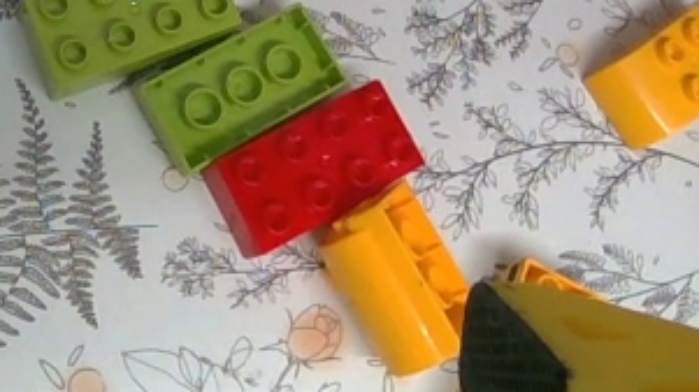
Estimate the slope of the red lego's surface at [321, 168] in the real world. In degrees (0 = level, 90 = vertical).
1°
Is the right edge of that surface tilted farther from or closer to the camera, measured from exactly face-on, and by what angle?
Farther by 22°
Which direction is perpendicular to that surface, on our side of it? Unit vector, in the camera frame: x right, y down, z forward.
[0.39, -0.14, -0.91]
